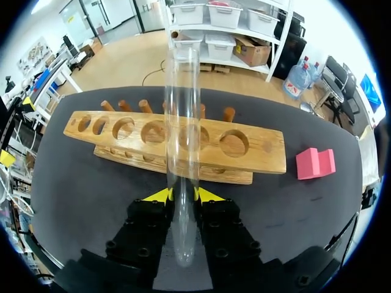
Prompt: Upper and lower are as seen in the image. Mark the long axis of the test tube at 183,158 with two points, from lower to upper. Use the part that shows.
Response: 185,267 and 184,48

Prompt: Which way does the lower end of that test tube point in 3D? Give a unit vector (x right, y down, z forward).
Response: (0.00, 1.00, 0.04)

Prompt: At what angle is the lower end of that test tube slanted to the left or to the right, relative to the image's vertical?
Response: 0°

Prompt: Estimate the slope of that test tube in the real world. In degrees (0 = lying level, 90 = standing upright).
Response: 23°

